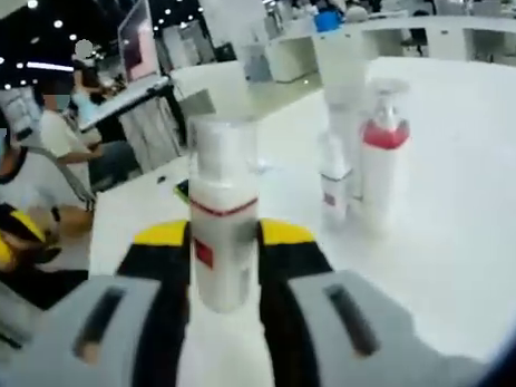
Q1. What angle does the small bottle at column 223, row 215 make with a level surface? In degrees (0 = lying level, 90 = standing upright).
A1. 67°

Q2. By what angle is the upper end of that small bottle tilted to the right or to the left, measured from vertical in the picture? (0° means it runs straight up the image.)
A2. 0°

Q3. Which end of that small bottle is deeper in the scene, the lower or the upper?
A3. the lower end

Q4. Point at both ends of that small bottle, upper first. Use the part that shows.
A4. column 224, row 116 and column 223, row 311

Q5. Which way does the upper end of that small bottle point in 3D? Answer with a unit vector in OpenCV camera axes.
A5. [0.04, -0.92, -0.39]

